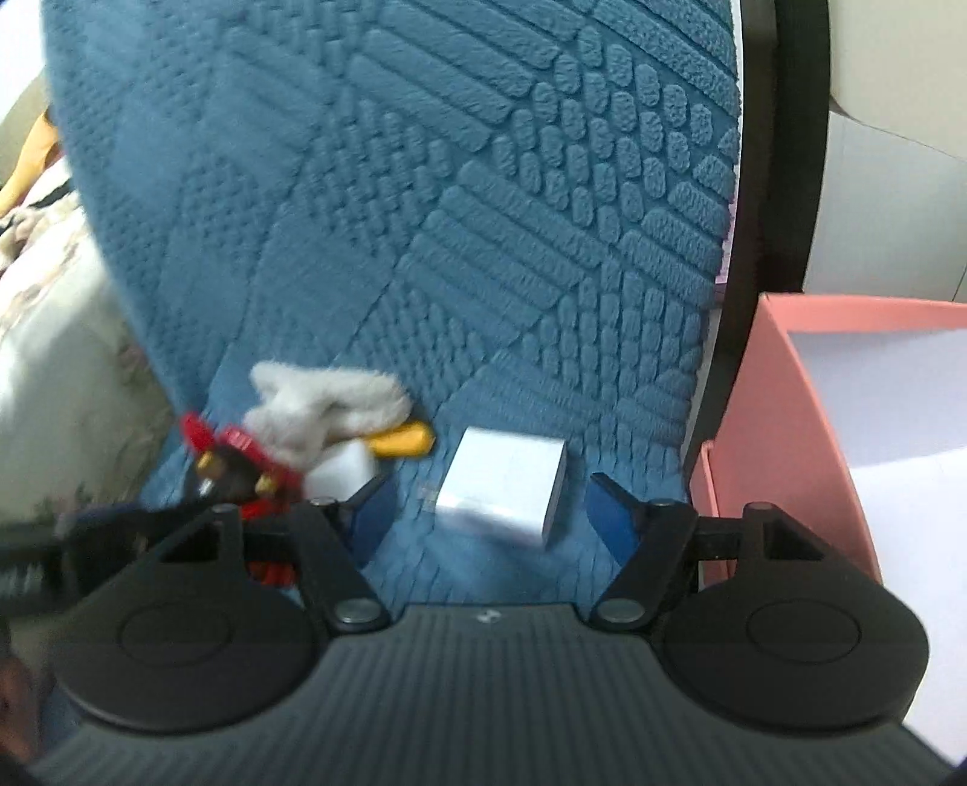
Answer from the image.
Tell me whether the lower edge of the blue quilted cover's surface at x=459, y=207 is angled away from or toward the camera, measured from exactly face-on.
away
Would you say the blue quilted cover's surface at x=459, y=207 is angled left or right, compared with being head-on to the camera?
left
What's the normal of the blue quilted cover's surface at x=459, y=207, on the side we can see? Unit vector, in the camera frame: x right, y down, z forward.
[-0.24, 0.68, -0.69]
